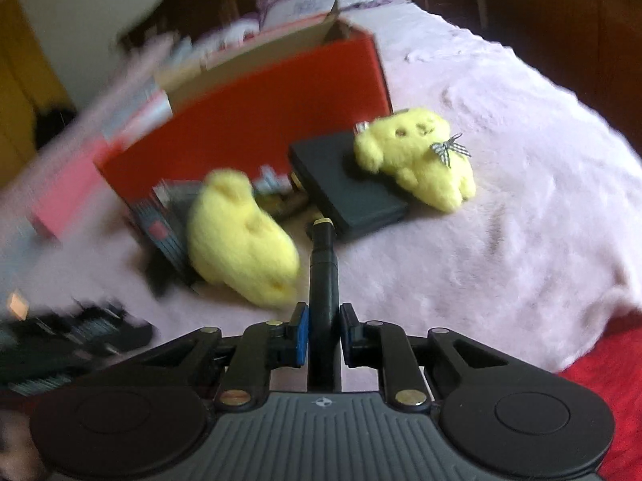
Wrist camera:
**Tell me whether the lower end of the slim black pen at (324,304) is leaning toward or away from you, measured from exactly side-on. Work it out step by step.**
Ends: lower (323,391); upper (324,217)
Axis, upper to lower (right, down, forward): x=-0.01, y=0.72, z=-0.70
Result: Toward me.

